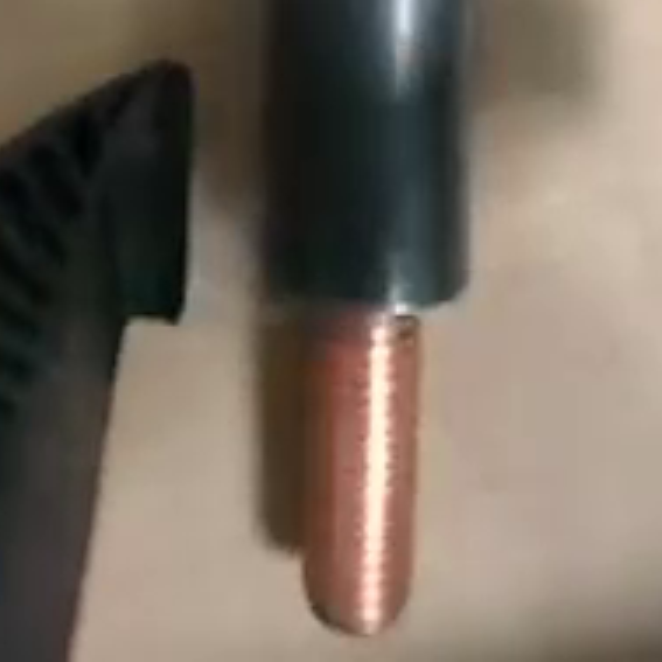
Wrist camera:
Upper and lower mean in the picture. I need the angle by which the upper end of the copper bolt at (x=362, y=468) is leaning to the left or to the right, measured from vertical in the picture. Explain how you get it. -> Ends: upper (x=366, y=312); lower (x=357, y=635)
Result: 2° right
